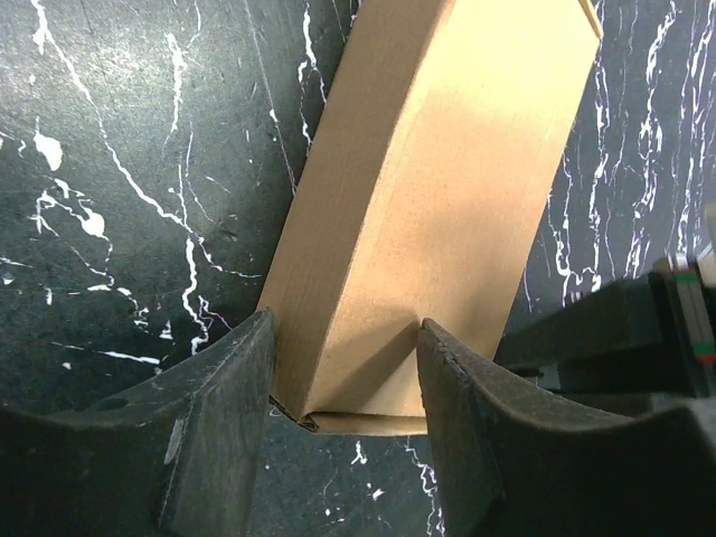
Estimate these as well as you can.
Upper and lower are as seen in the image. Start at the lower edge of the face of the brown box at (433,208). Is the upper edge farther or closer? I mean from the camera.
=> Closer
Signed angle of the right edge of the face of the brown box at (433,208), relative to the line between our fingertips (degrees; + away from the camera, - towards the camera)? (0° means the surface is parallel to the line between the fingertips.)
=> 35
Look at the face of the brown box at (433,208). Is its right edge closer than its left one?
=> No
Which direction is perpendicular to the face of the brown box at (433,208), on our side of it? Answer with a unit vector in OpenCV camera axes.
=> [0.58, 0.24, -0.78]
